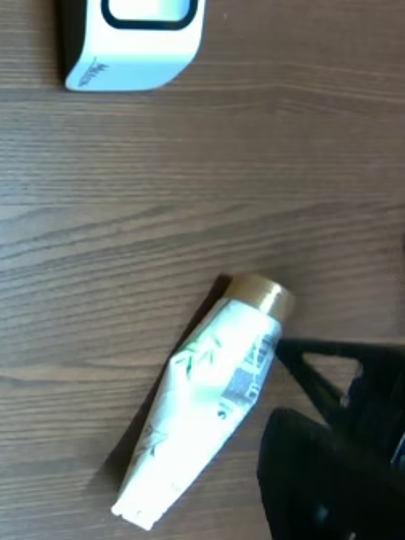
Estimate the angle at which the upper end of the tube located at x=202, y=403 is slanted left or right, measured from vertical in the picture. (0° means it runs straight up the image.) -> 29° right
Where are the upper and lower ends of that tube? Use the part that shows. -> x=269, y=280 and x=132, y=527
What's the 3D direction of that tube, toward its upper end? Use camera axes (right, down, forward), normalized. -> [0.45, -0.86, 0.24]
